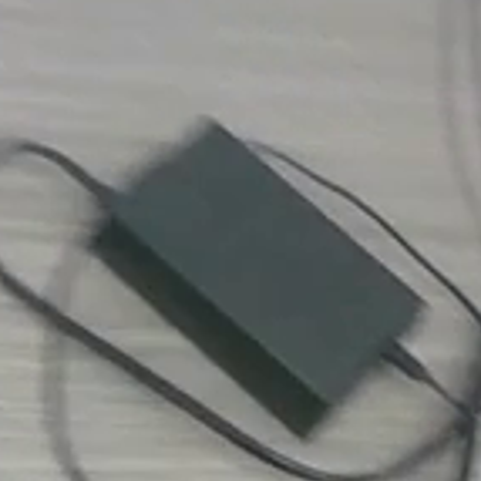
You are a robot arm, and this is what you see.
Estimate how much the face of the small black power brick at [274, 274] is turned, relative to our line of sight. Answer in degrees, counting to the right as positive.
12
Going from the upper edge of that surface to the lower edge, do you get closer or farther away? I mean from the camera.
Closer
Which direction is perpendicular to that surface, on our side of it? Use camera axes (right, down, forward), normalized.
[0.16, -0.50, -0.85]
